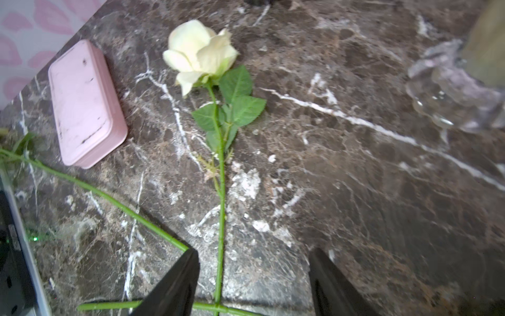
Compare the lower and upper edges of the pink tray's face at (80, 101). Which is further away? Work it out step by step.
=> Normal (right, down, forward): [-0.22, -0.26, -0.94]
Result: the upper edge
